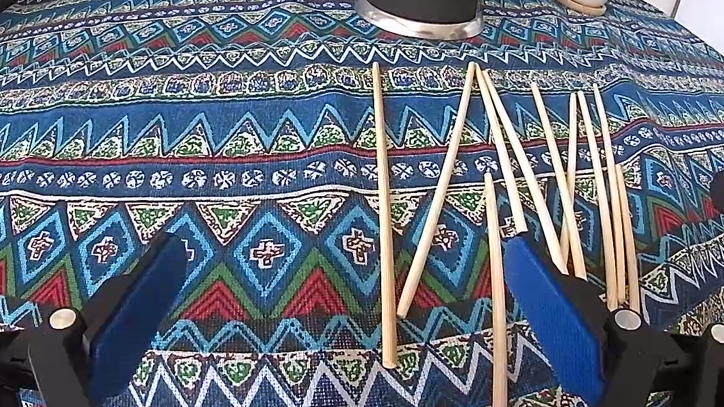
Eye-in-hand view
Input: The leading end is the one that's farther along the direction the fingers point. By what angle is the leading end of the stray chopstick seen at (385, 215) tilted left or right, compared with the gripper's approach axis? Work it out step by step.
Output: Ends: upper (376, 62); lower (389, 367)
Axis, lower to upper (right, down, forward): (0.00, -0.77, 0.64)
Fingers: (-0.06, -0.45, 0.89)
Result: right by 3°
